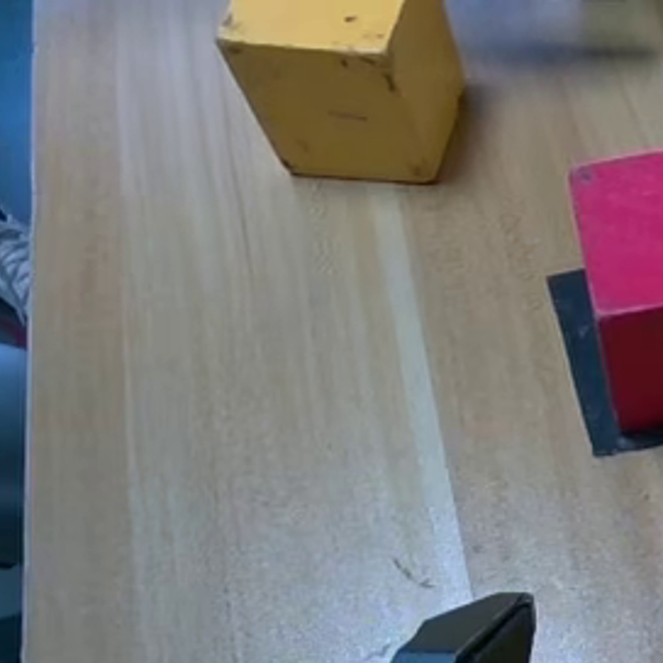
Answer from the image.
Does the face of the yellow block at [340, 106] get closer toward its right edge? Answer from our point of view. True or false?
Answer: True.
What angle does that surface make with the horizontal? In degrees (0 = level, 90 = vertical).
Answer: 88°.
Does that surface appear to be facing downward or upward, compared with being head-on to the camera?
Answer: Downward.
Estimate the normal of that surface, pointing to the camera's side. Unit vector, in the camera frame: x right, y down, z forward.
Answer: [-0.30, 0.76, -0.57]
